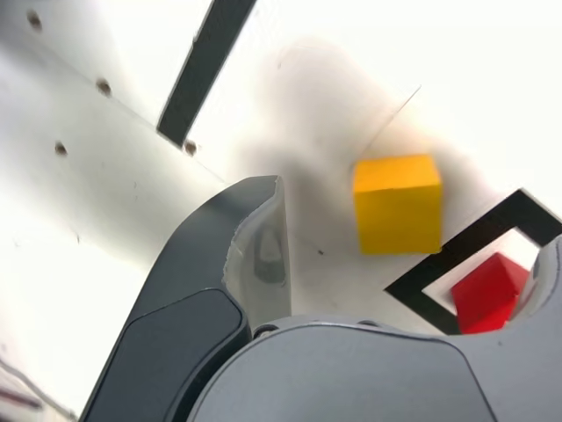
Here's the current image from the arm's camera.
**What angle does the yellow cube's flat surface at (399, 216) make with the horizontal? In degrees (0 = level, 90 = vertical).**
1 degree

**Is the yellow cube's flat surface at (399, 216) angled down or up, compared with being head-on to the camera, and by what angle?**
down by 30 degrees

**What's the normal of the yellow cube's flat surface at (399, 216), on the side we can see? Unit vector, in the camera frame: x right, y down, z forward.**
[-0.22, 0.49, -0.84]

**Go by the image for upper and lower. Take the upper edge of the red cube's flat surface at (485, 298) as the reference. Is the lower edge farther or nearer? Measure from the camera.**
nearer

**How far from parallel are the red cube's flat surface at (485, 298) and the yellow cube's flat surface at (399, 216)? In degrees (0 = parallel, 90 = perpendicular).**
88 degrees

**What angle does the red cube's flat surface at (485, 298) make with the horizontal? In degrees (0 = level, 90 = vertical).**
88 degrees

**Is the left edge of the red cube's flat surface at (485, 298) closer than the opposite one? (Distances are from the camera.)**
nope

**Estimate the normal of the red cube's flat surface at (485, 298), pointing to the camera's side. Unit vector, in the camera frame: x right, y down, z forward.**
[-0.86, -0.51, -0.04]

